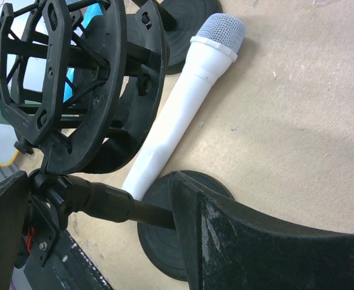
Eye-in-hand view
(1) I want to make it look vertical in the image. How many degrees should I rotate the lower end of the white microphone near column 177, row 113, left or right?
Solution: turn it 29 degrees right
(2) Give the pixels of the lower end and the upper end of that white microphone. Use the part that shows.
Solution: column 131, row 196 and column 231, row 16
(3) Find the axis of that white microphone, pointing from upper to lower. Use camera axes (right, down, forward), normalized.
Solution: x=-0.48, y=0.86, z=0.19
